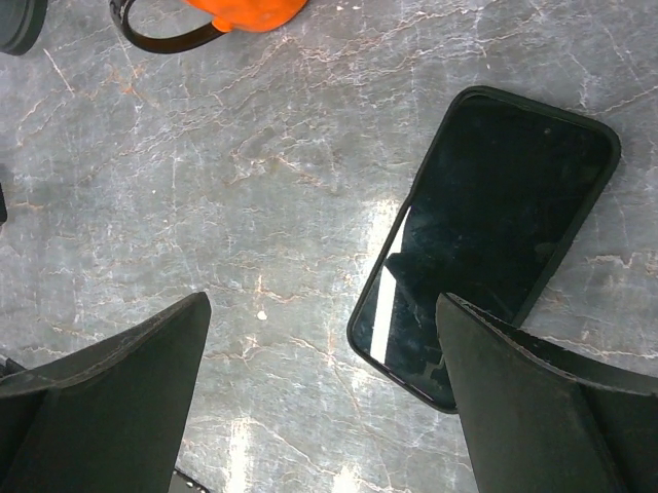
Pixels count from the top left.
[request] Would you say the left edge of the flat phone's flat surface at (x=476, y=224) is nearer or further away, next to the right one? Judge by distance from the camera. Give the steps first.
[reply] Normal (right, down, forward): [-0.49, 0.06, -0.87]
Result: further away
